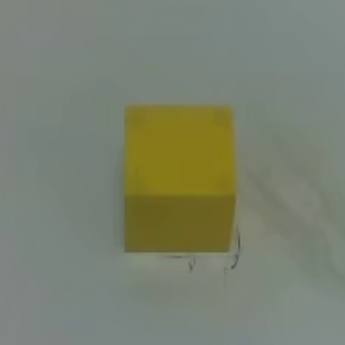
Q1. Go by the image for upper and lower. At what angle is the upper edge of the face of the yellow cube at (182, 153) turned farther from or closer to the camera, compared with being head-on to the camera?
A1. Farther from the camera by 36 deg

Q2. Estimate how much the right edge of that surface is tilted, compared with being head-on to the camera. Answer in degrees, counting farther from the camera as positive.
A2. -1

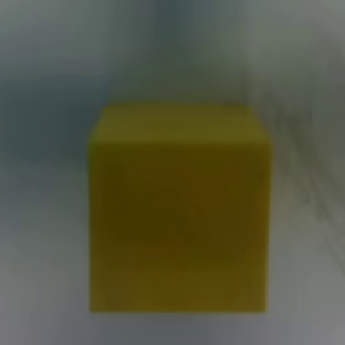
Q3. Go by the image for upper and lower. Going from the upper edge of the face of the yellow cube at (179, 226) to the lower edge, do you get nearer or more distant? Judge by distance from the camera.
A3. More distant

